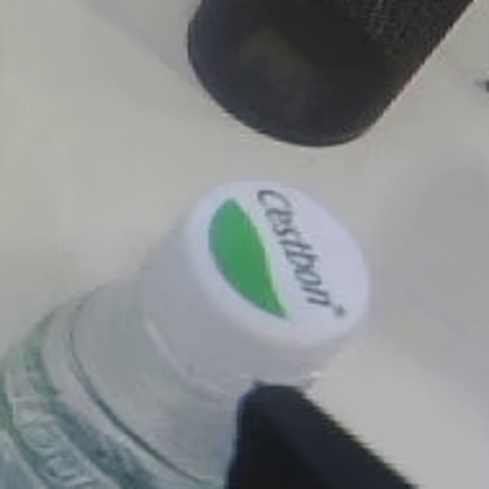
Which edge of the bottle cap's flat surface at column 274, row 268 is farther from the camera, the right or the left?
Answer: right
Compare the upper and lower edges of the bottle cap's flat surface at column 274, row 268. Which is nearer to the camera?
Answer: lower
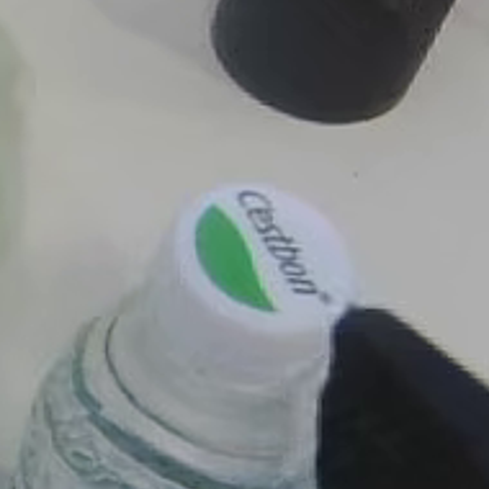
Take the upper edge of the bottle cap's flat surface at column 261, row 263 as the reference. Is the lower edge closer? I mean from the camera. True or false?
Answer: true
